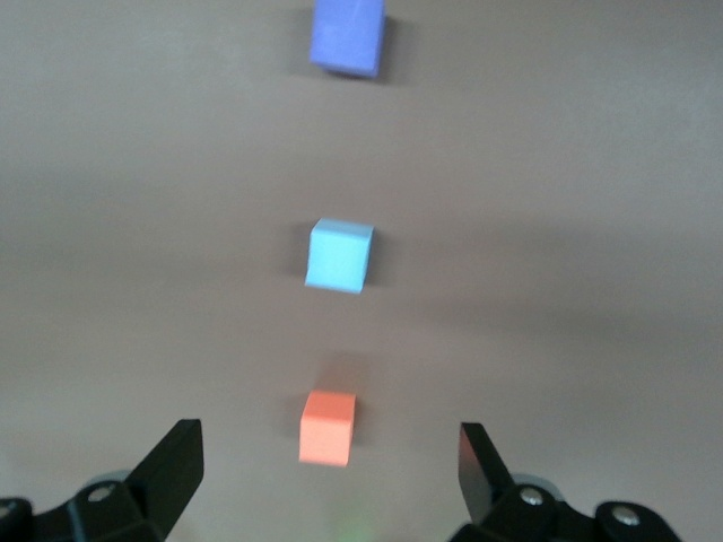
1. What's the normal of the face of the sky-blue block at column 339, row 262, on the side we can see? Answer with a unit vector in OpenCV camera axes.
[-0.07, 0.31, -0.95]
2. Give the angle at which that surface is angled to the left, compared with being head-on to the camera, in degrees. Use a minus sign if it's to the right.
7
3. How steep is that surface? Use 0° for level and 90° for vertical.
0 degrees
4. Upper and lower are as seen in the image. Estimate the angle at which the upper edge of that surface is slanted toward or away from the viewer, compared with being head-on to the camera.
17 degrees toward the viewer
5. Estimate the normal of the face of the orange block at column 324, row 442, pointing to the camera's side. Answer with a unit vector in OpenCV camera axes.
[-0.08, 0.27, -0.96]
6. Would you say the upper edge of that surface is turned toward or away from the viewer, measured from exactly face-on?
Toward the viewer
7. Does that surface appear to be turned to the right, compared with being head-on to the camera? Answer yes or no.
No
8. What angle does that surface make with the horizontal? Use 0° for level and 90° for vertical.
2 degrees
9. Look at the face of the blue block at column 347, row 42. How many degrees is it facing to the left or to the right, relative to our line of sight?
3 degrees to the left
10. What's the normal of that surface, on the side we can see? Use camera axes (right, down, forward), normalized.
[-0.01, 0.36, -0.93]
